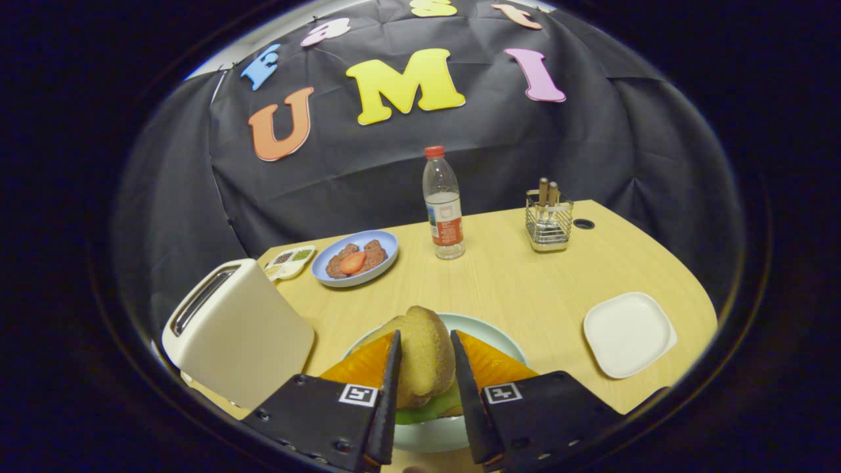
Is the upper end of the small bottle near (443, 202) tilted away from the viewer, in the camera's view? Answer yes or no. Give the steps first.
Ends: upper (435, 146); lower (449, 259)
Axis, lower to upper (right, down, forward): [-0.14, -0.92, -0.38]
Result: no
